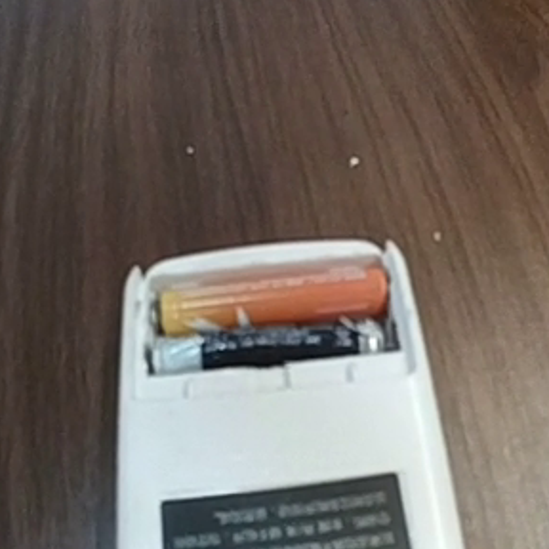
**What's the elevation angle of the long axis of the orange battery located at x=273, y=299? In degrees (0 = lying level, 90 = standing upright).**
1 deg

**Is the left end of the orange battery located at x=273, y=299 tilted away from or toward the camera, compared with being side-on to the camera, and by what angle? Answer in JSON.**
{"direction": "away", "degrees": 2}

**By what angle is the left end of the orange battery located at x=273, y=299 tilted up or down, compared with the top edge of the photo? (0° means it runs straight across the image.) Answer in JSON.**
{"direction": "down", "degrees": 6}

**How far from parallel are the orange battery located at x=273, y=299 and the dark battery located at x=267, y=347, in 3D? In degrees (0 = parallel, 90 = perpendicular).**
2 deg

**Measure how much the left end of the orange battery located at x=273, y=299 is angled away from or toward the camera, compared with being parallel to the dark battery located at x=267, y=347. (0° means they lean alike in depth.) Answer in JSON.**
{"direction": "away", "degrees": 2}

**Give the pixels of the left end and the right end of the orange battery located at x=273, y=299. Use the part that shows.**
x=157, y=311 and x=388, y=288

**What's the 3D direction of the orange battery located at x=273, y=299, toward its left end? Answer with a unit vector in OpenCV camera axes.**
(-0.99, 0.10, 0.02)

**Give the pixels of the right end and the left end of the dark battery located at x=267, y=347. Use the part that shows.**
x=383, y=336 and x=150, y=358

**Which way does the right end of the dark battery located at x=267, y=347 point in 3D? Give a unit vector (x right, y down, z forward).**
(1.00, -0.09, 0.01)

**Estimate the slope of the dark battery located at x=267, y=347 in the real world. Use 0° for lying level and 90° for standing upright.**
1 deg

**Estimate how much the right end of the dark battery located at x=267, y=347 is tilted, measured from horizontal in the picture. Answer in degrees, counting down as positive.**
-5

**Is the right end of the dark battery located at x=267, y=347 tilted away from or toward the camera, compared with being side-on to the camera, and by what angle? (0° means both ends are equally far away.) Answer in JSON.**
{"direction": "toward", "degrees": 1}

